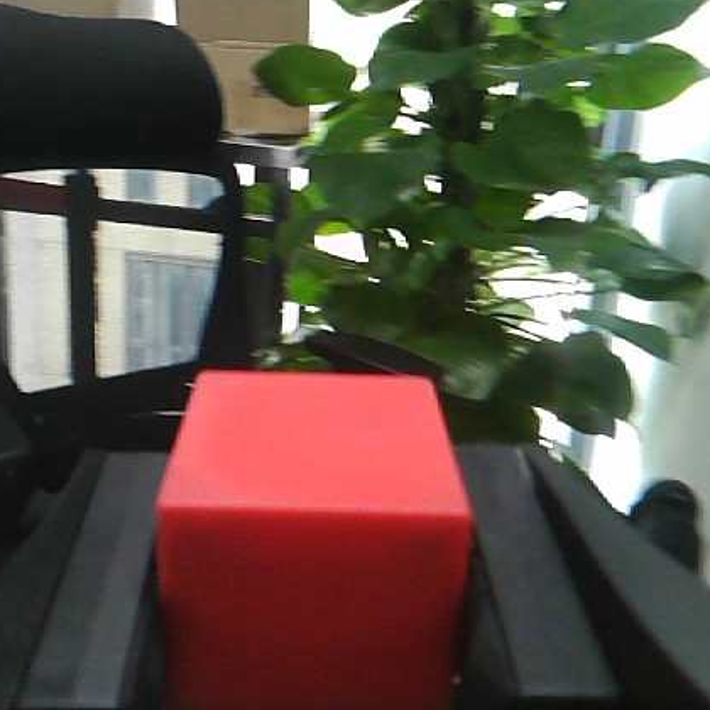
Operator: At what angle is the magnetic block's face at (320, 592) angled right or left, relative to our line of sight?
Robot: 3 degrees right
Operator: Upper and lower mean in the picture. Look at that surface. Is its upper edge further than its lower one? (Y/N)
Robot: N
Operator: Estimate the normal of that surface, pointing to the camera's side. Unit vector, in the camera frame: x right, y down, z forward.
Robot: [0.09, 0.33, -0.94]
